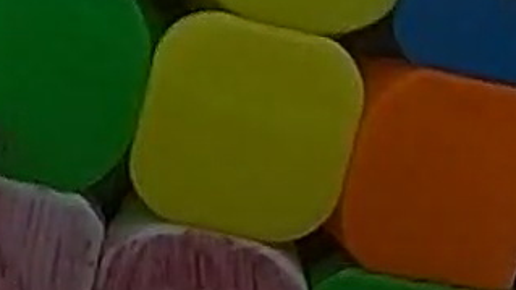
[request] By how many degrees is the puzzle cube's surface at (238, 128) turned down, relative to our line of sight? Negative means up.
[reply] 10
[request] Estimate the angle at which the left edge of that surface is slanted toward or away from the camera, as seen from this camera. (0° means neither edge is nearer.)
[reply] toward by 4 degrees
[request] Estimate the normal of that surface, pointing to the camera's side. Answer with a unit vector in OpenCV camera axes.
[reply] x=0.10, y=0.19, z=-0.98
